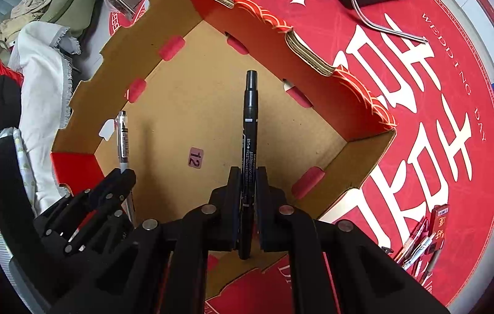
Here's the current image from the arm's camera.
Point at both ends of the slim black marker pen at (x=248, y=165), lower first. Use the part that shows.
(x=246, y=259) and (x=251, y=70)

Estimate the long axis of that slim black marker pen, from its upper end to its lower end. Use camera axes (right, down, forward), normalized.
x=-0.03, y=0.99, z=0.15

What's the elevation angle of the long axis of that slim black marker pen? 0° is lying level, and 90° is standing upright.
7°.

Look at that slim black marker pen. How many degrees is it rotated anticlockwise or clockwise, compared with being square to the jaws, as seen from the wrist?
Clockwise by 1°.

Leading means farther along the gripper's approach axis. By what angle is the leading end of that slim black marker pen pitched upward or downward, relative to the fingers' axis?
Up by 74°.

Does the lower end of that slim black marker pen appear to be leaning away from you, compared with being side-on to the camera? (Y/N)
Y

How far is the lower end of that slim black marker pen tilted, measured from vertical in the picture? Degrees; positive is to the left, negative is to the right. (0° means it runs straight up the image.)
2

